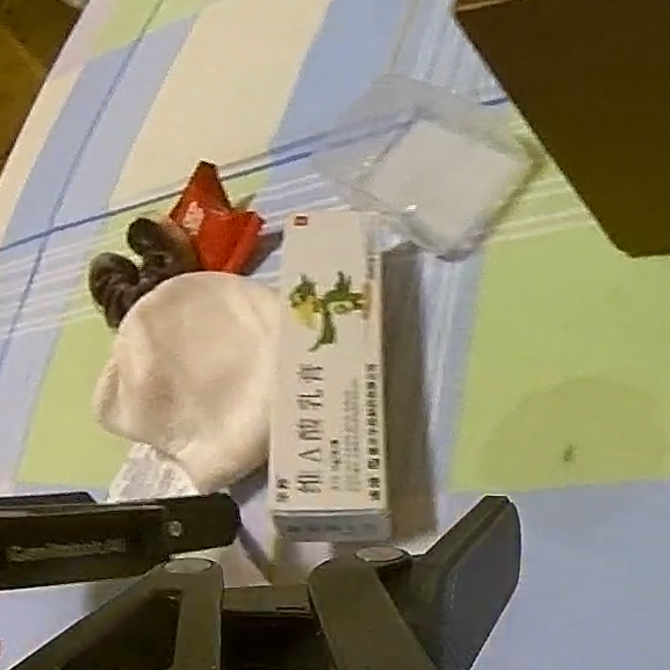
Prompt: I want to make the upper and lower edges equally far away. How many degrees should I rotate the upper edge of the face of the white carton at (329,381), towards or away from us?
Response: turn it towards us by 32 degrees

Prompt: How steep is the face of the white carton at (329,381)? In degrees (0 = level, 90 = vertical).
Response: 34 degrees

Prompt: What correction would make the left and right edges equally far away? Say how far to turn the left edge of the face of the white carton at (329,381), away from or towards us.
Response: turn it towards us by 5 degrees

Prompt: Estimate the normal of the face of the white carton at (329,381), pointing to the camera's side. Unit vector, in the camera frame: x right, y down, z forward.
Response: x=-0.06, y=-0.57, z=-0.82

